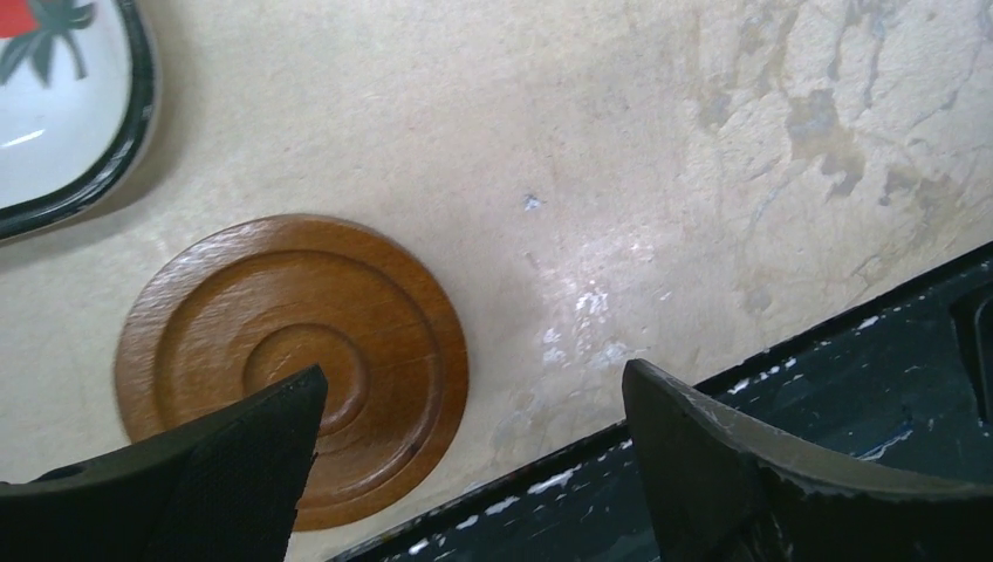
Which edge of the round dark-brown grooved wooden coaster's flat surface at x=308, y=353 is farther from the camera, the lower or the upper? The lower edge.
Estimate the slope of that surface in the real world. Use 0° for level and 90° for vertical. 2°.
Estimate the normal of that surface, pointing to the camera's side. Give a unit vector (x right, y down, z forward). [0.23, 0.19, -0.95]
